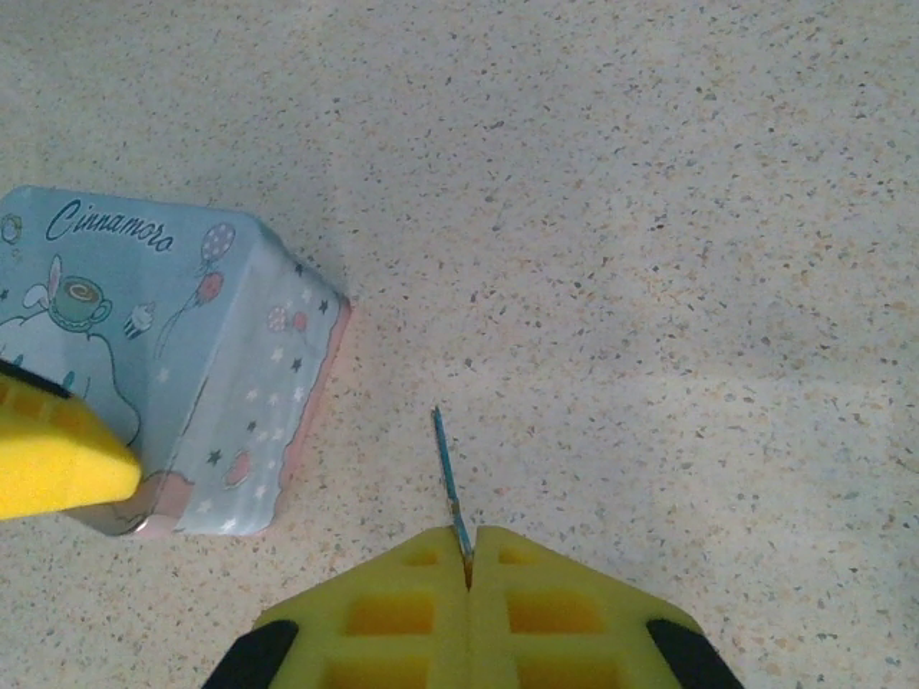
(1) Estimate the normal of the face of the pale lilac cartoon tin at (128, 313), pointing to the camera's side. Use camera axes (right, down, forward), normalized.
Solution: x=-0.32, y=-0.31, z=-0.89
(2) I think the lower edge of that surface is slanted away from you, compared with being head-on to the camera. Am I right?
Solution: no
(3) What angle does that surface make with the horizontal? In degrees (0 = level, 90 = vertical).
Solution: 1°
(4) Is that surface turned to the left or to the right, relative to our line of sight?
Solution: to the left
